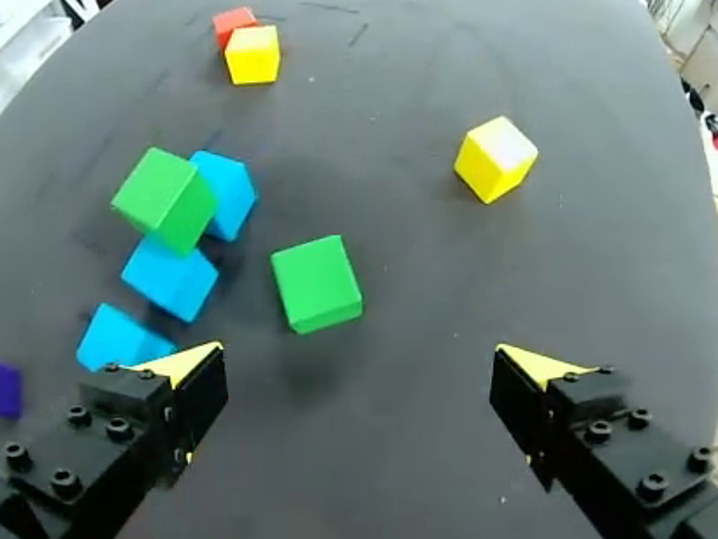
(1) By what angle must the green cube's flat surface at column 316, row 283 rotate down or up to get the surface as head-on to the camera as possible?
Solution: Turn it down by 18°.
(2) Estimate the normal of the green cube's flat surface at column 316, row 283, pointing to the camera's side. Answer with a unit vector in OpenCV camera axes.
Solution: [0.02, -0.35, -0.94]
